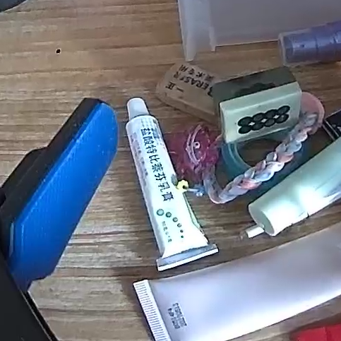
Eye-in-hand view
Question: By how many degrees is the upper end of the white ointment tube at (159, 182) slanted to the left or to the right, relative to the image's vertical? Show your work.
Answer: Ends: upper (135, 98); lower (188, 264)
Result: 18 degrees left.

